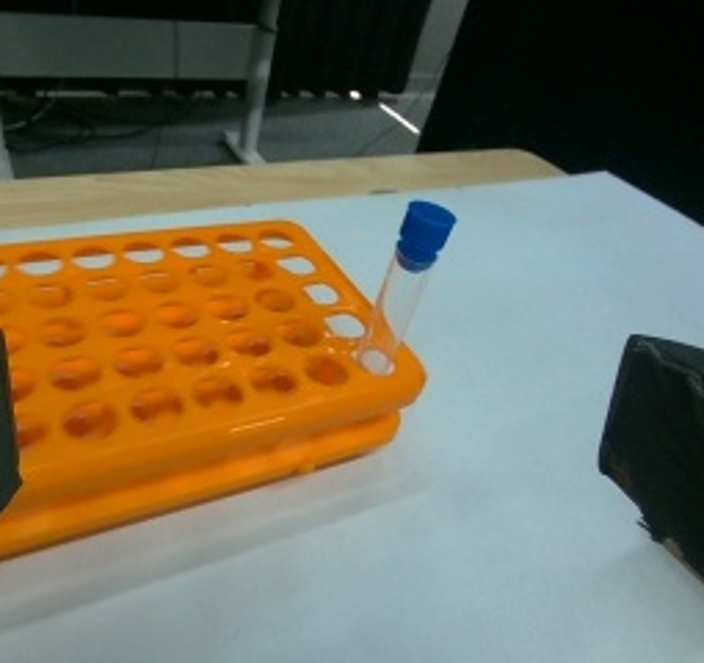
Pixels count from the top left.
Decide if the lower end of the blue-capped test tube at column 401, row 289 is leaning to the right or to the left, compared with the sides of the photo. Left
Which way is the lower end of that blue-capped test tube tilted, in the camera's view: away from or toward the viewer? Away
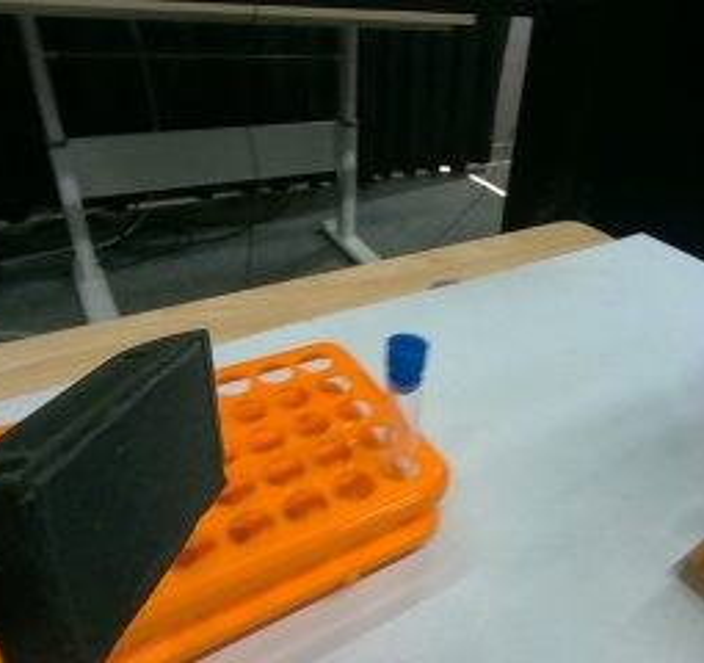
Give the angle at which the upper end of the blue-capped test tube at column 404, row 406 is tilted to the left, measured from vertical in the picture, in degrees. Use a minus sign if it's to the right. -3
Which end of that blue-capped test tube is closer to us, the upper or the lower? Upper
